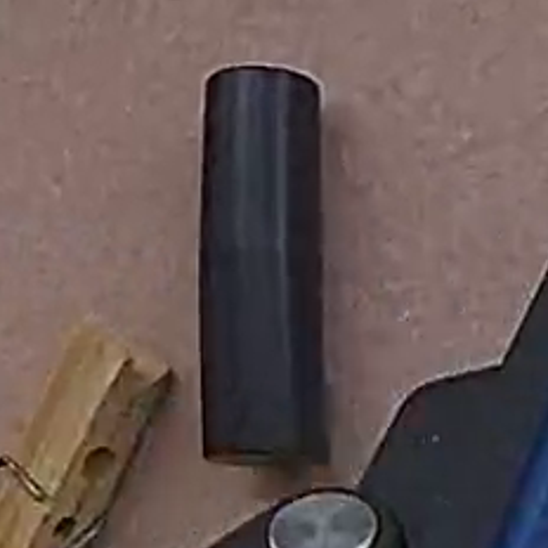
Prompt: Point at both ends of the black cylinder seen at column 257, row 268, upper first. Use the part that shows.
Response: column 257, row 64 and column 267, row 471

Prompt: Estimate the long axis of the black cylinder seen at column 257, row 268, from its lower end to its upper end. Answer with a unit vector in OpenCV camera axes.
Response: [0.00, -0.98, 0.20]

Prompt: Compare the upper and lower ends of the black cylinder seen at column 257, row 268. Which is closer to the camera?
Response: lower

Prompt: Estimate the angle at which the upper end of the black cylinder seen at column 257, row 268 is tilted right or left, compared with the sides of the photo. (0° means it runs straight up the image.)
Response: left by 1°

